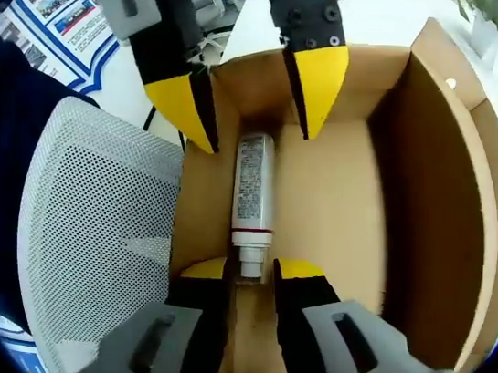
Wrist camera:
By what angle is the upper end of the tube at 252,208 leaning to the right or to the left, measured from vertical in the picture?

3° right

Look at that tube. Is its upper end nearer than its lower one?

no

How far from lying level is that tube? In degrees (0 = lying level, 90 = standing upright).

1°

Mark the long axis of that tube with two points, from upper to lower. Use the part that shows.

255,132 and 249,283

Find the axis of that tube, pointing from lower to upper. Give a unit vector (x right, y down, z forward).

(0.05, -0.96, 0.28)

